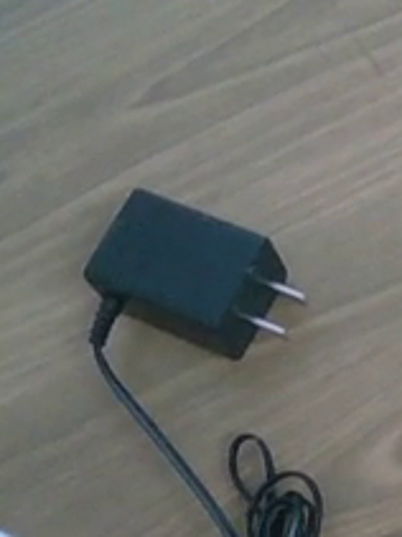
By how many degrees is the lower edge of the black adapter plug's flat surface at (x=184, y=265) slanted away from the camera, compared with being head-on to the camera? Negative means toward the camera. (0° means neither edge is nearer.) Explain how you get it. Normal (right, down, forward): x=-0.31, y=-0.47, z=-0.83
Result: -30
